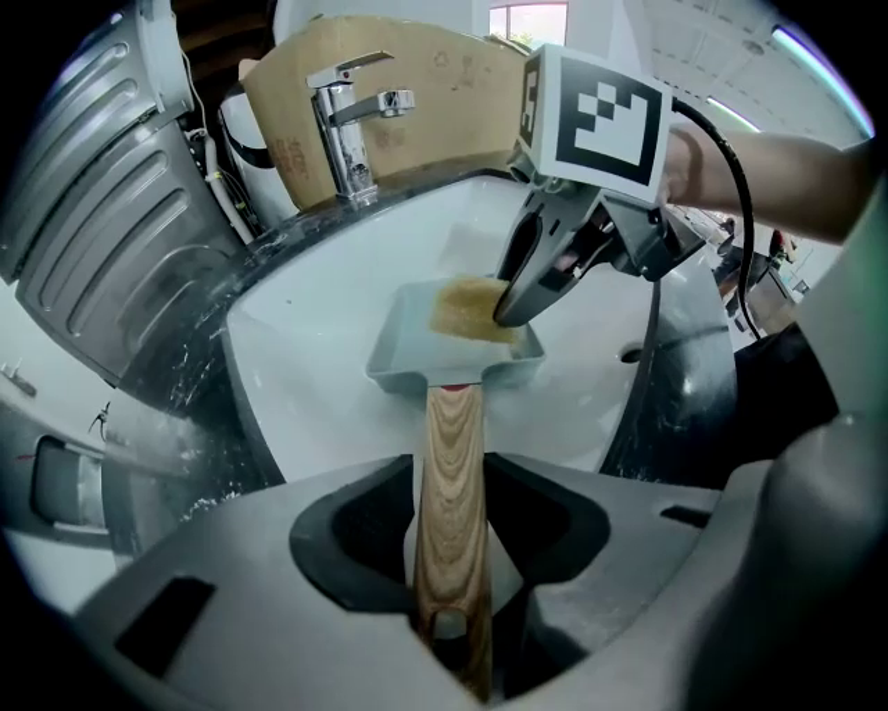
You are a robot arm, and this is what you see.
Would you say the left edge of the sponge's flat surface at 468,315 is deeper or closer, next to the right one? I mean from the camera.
Closer.
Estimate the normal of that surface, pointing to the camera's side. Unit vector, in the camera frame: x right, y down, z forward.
[0.08, 0.30, -0.95]
